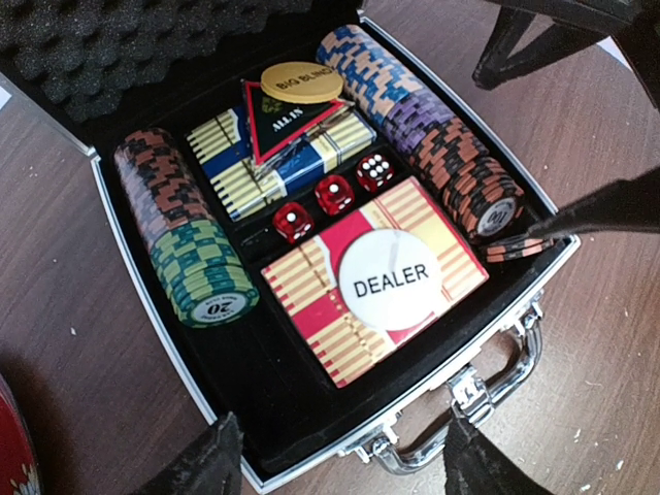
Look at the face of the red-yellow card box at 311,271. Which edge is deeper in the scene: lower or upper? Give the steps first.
Normal (right, down, forward): x=0.00, y=-0.31, z=-0.95
Result: the upper edge
